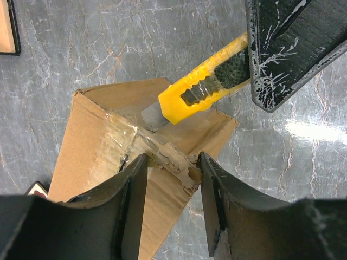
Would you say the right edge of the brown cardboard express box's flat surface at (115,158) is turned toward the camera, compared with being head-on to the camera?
yes
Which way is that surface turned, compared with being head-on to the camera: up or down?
down
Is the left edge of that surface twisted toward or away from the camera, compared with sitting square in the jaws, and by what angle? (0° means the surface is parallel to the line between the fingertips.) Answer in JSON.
{"direction": "away", "degrees": 19}
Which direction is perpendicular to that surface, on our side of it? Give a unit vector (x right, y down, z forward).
[-0.35, 0.24, -0.91]
